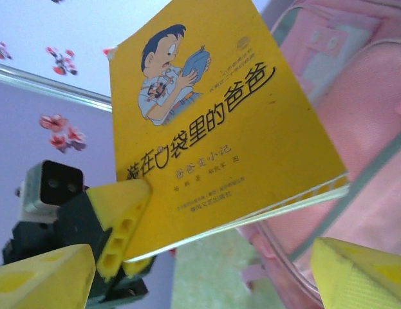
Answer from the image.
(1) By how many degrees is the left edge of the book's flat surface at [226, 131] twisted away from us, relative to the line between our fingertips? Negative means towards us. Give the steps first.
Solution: Normal (right, down, forward): [-0.59, -0.28, -0.76]
Line between the fingertips: [1.00, -0.03, 0.00]
Result: 35
